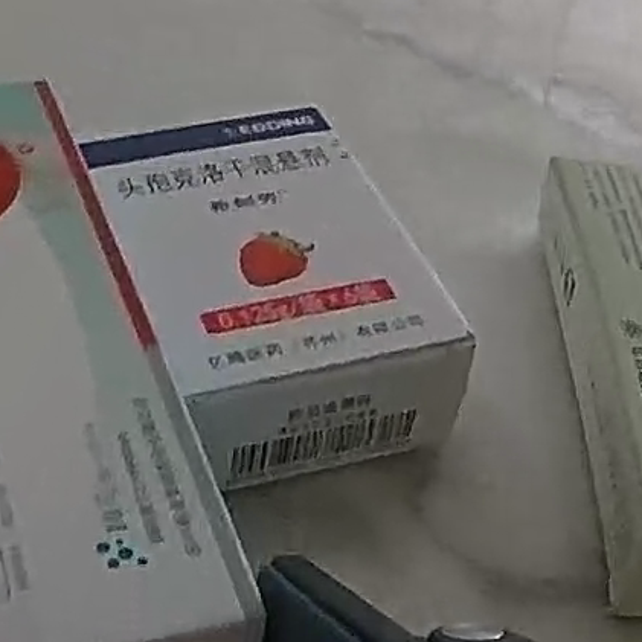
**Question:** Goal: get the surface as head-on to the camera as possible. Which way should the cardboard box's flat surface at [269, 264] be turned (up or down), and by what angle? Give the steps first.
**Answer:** Normal (right, down, forward): [0.09, -0.74, -0.67]
Result: turn it 50° down

